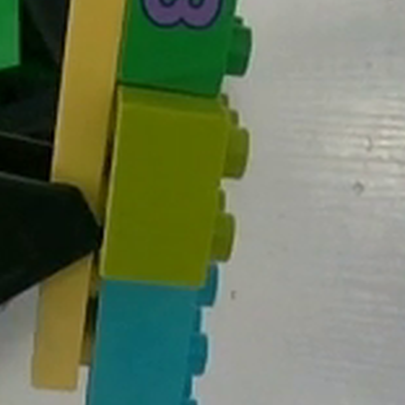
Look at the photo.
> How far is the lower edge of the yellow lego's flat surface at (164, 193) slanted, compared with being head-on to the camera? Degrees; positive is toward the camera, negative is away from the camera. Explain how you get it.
Normal (right, down, forward): [0.10, 0.31, -0.94]
Result: -18
